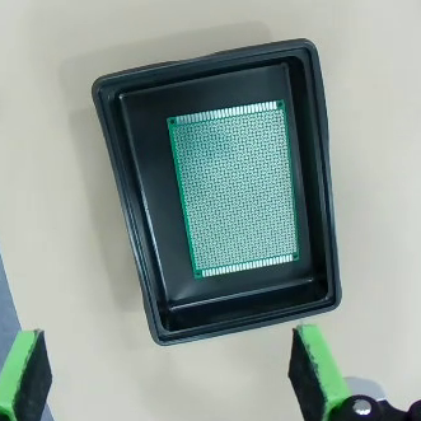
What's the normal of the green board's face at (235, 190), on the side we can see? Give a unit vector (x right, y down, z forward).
[0.09, 0.34, -0.94]
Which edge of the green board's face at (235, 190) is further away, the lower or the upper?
The lower edge.
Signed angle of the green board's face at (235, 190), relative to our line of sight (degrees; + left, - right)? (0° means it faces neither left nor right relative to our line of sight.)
-9
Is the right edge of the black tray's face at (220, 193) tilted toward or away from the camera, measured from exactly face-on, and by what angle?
Away from the camera by 7°.
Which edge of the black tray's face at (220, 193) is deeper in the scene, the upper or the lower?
The lower edge.
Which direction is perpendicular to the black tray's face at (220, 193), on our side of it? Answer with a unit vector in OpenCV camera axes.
[0.09, 0.34, -0.94]
